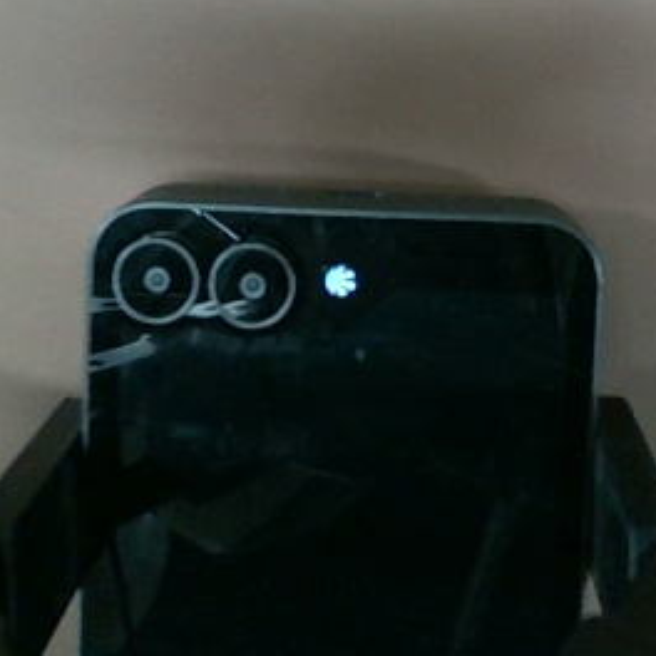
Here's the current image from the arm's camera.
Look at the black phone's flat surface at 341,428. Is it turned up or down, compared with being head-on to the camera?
down
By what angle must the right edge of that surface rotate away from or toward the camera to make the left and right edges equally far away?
turn it away from the camera by 2 degrees
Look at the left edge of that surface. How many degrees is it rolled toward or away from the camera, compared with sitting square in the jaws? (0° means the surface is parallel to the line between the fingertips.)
toward the camera by 2 degrees
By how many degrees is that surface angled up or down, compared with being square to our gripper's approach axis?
up by 3 degrees
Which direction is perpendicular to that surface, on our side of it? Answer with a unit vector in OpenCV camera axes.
x=-0.05, y=0.29, z=-0.95
